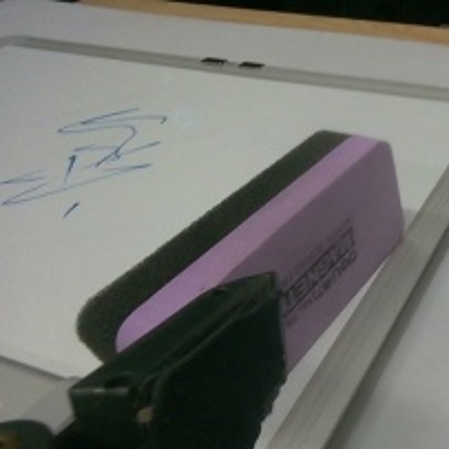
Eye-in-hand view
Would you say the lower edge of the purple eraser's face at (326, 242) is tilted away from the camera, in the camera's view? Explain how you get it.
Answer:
Normal (right, down, forward): x=0.65, y=0.22, z=-0.73
Result: Yes
